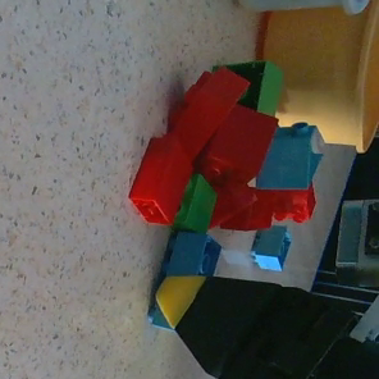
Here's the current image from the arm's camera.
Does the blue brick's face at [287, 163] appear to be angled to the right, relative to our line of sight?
No
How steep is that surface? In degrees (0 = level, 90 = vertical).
87 degrees
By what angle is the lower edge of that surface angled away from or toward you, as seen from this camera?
Away by 29 degrees
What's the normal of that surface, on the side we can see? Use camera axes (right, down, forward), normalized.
[-0.31, 0.50, -0.81]
